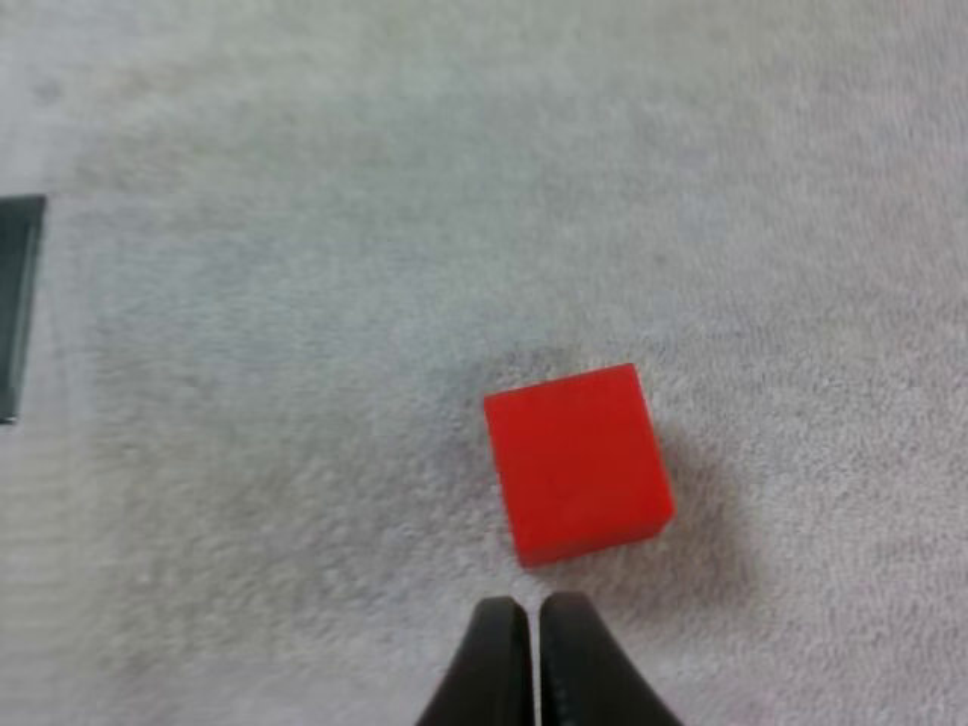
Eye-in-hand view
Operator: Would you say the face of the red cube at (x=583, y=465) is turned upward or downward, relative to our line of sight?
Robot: upward
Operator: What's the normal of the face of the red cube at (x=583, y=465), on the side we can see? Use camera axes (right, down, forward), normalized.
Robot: [-0.02, -0.29, -0.96]
